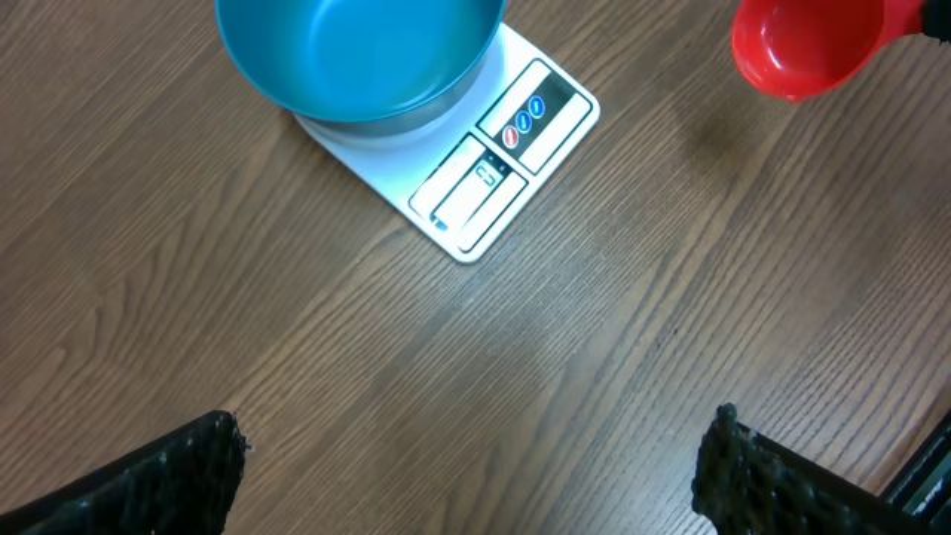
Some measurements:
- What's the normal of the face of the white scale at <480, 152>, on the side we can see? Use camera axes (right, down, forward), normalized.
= (0.04, -0.06, -1.00)
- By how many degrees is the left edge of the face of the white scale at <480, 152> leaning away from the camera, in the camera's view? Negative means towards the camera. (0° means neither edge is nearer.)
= -3
